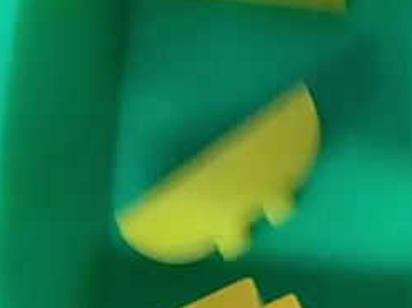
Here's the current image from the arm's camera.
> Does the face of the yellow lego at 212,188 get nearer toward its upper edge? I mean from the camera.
No.
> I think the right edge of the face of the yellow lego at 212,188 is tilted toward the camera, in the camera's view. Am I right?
Yes.
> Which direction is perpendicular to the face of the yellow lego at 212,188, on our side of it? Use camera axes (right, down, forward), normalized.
x=-0.21, y=-0.19, z=-0.96
